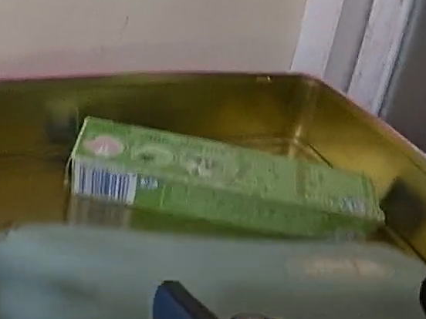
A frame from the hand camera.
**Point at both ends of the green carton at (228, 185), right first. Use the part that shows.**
(384, 216) and (70, 154)

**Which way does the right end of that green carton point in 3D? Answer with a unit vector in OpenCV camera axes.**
(0.98, 0.19, 0.06)

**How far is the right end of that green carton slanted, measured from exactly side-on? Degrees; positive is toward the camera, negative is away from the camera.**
-6

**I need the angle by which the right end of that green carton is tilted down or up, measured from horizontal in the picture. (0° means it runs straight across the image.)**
down by 11 degrees

